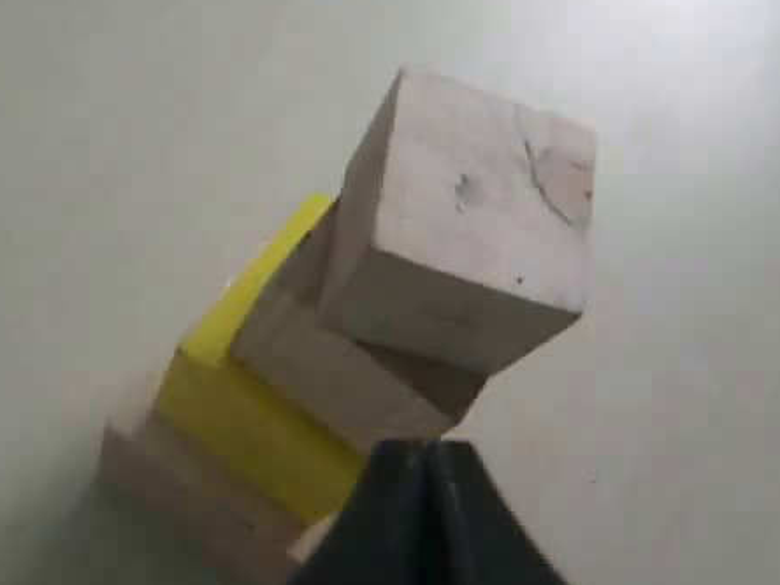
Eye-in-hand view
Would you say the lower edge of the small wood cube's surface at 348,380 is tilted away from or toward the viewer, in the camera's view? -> Away
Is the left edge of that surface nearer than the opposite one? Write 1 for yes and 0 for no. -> 0
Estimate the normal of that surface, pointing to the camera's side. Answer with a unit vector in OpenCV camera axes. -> x=-0.48, y=0.72, z=-0.50
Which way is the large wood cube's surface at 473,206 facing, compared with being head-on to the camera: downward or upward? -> Up
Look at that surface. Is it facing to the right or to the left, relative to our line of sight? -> Right
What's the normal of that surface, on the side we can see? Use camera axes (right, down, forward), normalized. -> x=0.34, y=-0.34, z=-0.88
